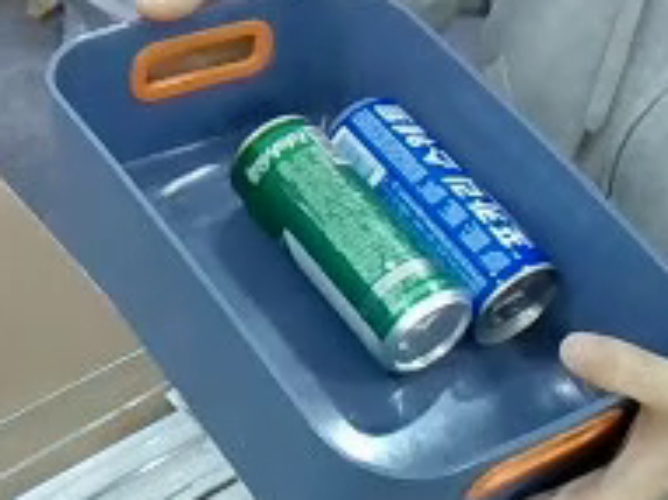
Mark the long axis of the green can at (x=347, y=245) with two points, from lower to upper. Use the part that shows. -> (x=440, y=358) and (x=251, y=134)
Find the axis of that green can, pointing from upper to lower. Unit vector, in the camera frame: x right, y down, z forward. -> x=0.55, y=0.68, z=-0.48
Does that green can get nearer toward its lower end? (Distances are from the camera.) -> yep
